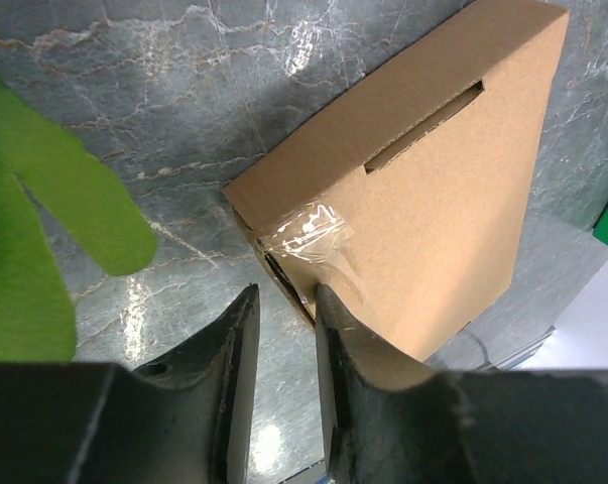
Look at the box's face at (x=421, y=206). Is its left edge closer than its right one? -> Yes.
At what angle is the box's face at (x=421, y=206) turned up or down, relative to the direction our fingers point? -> Up by 10°.
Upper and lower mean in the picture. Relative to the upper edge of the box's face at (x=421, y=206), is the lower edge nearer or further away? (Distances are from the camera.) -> Further away.
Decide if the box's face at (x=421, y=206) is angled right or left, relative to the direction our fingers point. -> Right.
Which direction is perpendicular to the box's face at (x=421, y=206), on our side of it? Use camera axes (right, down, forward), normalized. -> (0.56, 0.54, -0.64)
